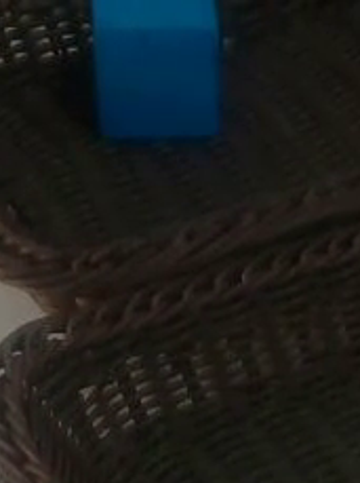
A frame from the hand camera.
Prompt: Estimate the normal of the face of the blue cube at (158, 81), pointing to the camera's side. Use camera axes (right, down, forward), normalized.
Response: [0.09, 0.63, -0.77]

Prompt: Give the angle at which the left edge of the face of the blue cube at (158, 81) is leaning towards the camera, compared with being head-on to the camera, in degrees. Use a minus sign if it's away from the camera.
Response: 5

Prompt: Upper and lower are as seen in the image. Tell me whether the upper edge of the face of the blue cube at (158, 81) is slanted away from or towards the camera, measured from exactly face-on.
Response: Towards the camera

